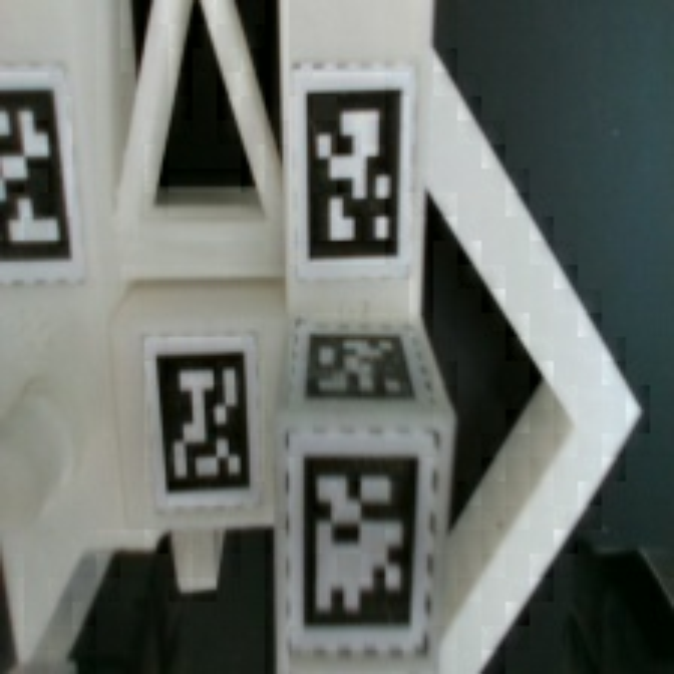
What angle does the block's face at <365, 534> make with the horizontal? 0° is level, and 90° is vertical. 2 deg.
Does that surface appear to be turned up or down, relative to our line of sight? Down.
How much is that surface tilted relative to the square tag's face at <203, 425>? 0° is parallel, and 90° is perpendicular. 3 deg.
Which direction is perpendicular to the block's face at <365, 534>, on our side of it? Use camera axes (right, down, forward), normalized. x=-0.01, y=0.33, z=-0.94
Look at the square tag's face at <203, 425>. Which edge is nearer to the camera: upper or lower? The upper edge.
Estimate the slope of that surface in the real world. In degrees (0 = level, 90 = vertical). 2 deg.
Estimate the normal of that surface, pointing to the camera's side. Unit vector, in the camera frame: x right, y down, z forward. x=0.04, y=0.34, z=-0.94
